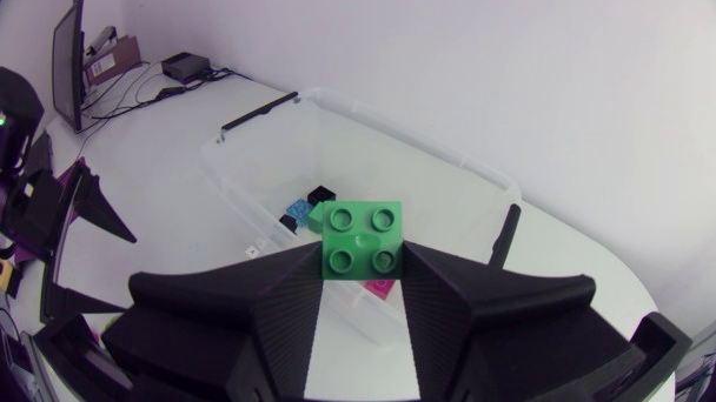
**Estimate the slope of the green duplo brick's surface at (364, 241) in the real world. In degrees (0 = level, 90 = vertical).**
33°.

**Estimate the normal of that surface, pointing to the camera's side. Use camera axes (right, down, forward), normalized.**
x=-0.01, y=-0.14, z=-0.99

